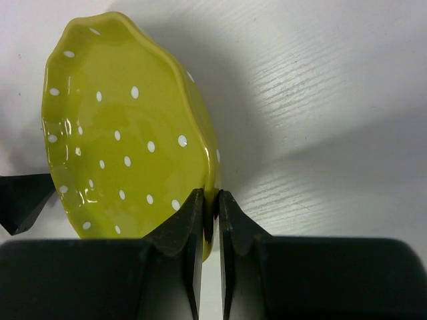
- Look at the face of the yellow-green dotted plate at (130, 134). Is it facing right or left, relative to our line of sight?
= left
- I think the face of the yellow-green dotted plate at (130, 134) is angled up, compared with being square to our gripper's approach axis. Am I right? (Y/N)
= Y
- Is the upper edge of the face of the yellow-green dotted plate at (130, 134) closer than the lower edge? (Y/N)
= Y
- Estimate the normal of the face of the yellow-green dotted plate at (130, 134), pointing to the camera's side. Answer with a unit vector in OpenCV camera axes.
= x=-0.51, y=0.22, z=-0.83
